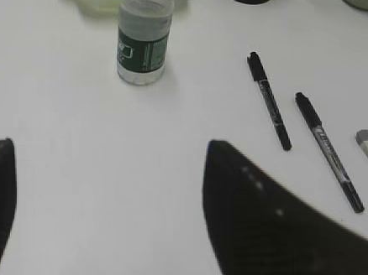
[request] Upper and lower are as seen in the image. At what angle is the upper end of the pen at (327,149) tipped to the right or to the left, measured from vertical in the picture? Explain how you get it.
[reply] Ends: upper (297,92); lower (360,212)
Result: Left by 28°.
